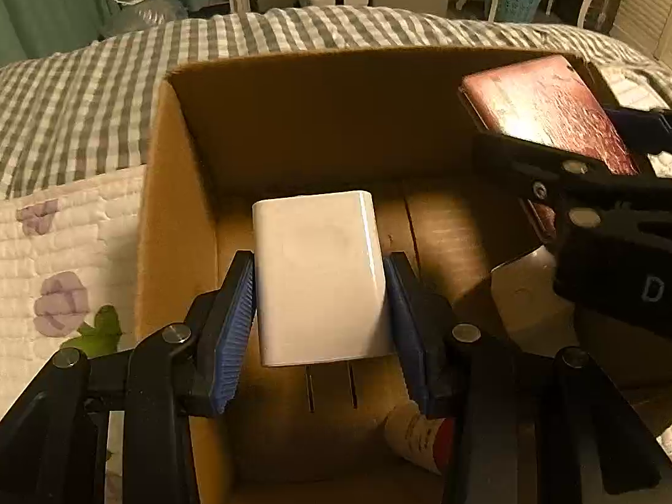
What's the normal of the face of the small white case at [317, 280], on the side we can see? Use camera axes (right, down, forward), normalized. x=0.03, y=-0.27, z=-0.96
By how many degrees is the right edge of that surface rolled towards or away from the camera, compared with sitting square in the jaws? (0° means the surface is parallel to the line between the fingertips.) 1 degree towards
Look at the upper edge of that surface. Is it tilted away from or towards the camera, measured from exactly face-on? away
